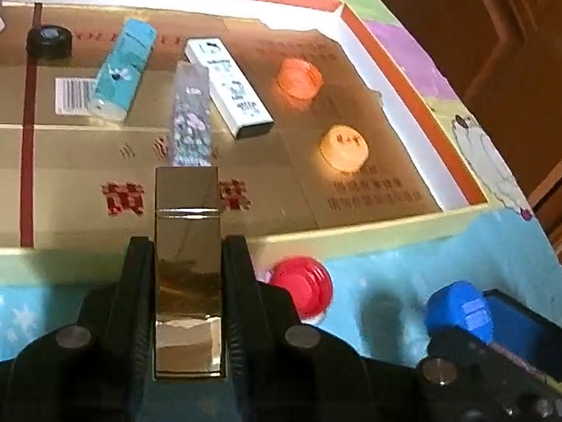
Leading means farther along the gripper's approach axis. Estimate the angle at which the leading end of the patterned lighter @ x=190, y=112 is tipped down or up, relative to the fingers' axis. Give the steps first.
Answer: Ends: upper x=192, y=58; lower x=188, y=166
Axis, lower to upper (right, down, forward): x=-0.10, y=-0.84, z=0.53
Fingers: x=-0.20, y=-0.43, z=0.88
Result: Up by 32 degrees.
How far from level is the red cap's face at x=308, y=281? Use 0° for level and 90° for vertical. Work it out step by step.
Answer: Normal (right, down, forward): x=0.40, y=-0.14, z=-0.91
Up: x=0.38, y=-0.57, z=-0.73
Result: 27 degrees.
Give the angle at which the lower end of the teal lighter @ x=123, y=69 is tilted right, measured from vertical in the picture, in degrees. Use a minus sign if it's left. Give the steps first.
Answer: Ends: lower x=105, y=118; upper x=143, y=21
Result: -21
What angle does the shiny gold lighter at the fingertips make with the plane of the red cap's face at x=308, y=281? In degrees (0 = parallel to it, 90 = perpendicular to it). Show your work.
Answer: Ends: lower x=192, y=379; upper x=183, y=164
Axis, upper to lower (right, down, forward): x=0.11, y=0.96, z=-0.26
Other normal: x=0.40, y=-0.14, z=-0.91
Result: 8 degrees.
